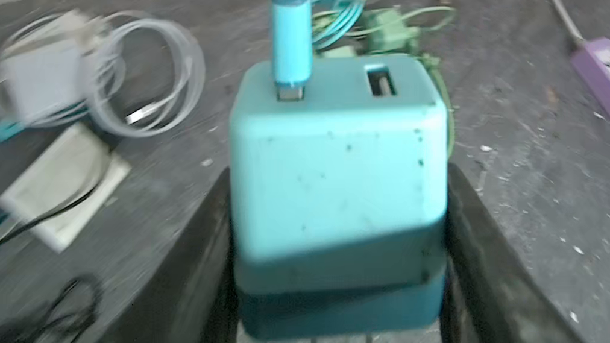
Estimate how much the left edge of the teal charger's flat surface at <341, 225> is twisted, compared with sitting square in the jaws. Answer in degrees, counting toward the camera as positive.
4
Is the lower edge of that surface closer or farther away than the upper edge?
Farther away.
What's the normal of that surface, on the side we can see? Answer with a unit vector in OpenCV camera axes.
(-0.01, 0.52, -0.85)
